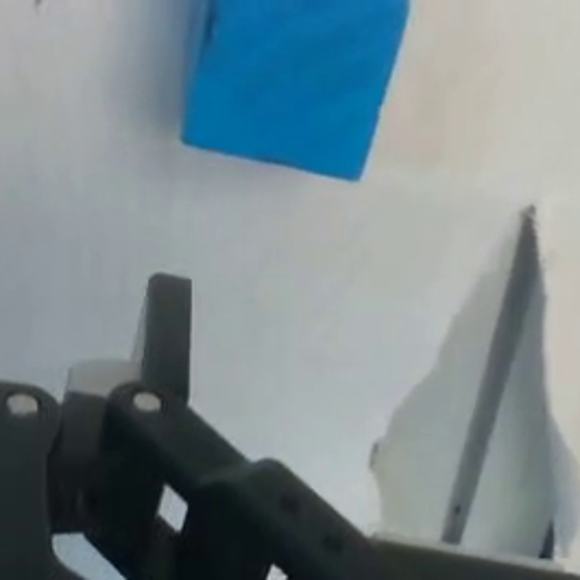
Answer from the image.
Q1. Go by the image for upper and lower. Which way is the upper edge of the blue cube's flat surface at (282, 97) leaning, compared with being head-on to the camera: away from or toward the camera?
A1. toward

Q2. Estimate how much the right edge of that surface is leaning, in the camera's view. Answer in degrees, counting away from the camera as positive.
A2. 0

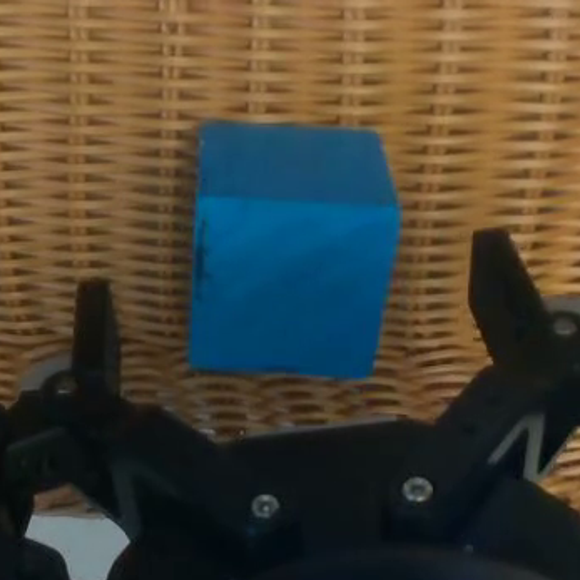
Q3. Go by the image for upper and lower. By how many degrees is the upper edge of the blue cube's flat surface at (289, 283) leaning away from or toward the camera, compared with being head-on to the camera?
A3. toward by 25 deg

